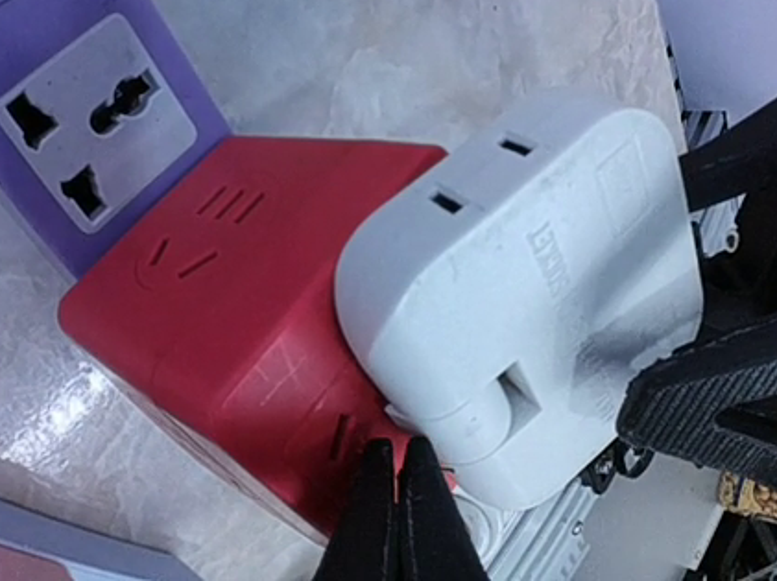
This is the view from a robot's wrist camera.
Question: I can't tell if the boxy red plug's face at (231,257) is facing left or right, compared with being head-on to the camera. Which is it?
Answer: left

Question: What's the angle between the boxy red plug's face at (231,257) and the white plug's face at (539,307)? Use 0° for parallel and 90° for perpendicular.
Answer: 86 degrees

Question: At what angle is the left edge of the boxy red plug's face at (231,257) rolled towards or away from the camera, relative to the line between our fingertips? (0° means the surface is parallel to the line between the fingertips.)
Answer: 22 degrees away

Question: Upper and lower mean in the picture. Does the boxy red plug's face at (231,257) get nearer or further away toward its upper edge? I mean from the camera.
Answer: further away

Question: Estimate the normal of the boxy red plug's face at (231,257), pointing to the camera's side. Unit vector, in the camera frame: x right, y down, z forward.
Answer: (-0.39, -0.65, -0.65)

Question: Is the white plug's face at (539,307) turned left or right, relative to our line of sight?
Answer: right

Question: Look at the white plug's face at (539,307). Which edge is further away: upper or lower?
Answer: lower

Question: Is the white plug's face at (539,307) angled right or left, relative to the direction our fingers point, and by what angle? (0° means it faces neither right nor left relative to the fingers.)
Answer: 26 degrees right

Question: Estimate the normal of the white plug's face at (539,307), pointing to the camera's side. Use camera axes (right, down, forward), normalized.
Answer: (0.44, 0.42, -0.79)

